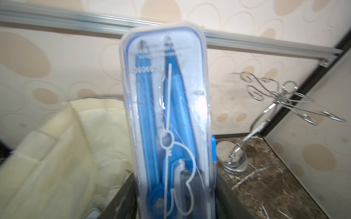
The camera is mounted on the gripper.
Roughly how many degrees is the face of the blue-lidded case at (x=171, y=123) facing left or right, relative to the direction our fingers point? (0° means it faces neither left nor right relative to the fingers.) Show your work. Normal (right, down, forward): [0.00, 0.03, -1.00]
Fingers: [-0.01, -0.45, 0.89]
Result: Left by 1°
